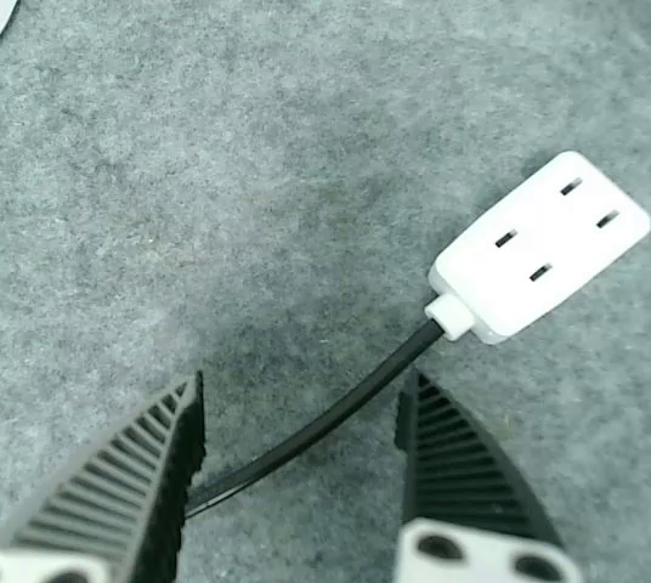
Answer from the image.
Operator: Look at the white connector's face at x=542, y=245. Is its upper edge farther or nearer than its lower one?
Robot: farther
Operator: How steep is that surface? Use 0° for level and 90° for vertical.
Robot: 3°
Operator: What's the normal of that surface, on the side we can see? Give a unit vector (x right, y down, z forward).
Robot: (-0.09, -0.25, -0.96)
